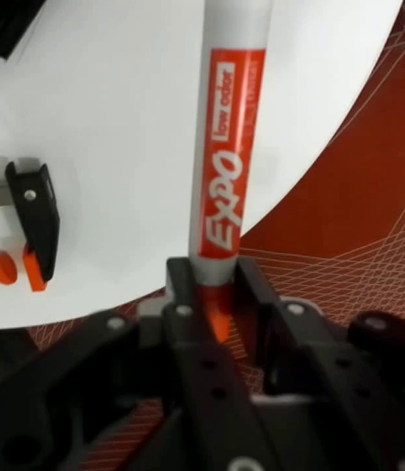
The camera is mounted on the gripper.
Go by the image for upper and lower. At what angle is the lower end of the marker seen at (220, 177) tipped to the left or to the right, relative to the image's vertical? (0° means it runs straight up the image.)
5° left
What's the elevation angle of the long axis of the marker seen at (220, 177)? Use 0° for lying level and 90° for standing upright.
9°
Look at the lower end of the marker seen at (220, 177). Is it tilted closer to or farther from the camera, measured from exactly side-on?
Farther
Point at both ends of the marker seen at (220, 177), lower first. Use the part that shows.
(207, 339) and (235, 0)
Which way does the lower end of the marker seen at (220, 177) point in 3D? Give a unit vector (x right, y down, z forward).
[-0.06, 0.90, 0.43]
